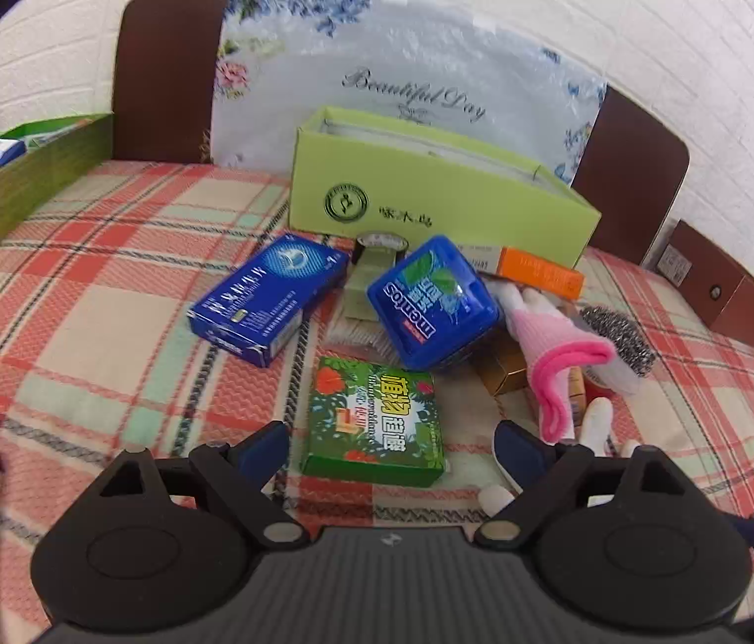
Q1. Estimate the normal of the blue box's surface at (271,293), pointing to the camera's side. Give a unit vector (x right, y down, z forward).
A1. [0.20, -0.73, -0.65]

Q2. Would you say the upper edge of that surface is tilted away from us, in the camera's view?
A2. Yes.

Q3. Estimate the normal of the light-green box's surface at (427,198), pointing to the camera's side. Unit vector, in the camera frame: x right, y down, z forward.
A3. [0.01, 0.66, -0.75]

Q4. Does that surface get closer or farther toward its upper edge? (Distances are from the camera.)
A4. Closer.

